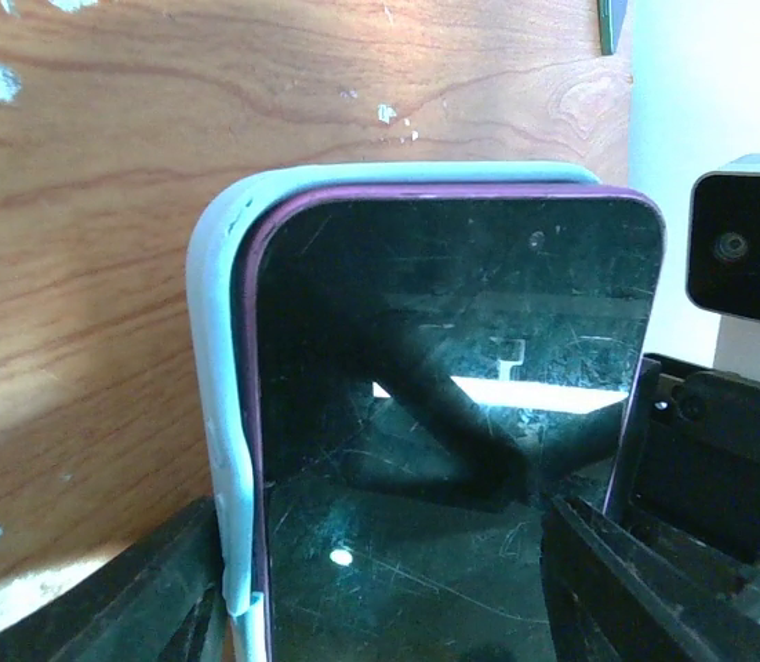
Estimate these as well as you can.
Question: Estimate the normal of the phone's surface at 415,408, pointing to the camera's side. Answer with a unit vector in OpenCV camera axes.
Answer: x=0.33, y=0.33, z=-0.88

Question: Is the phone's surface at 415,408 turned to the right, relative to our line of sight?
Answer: yep

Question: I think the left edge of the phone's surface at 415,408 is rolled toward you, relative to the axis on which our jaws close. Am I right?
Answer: yep

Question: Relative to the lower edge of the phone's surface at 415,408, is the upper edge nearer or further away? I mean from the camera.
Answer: nearer

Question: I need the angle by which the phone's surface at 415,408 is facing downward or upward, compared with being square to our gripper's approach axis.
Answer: 4° up

